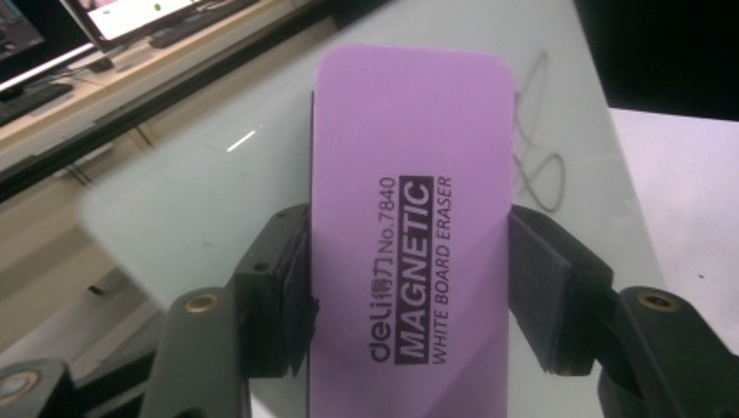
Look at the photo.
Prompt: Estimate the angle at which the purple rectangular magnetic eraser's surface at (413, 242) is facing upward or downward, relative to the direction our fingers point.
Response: up by 21 deg

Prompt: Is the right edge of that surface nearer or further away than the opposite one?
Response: further away

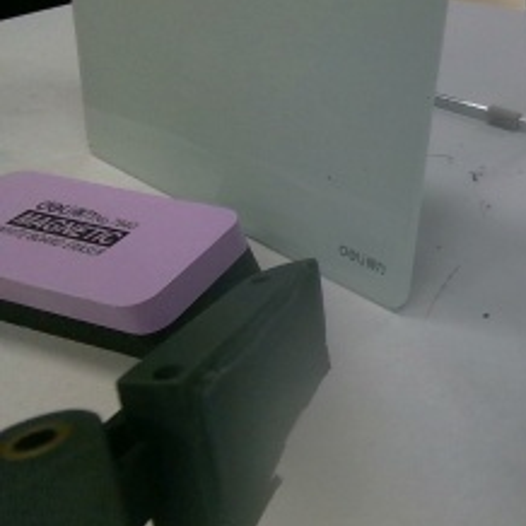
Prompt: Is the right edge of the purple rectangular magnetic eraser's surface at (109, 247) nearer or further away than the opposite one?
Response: nearer

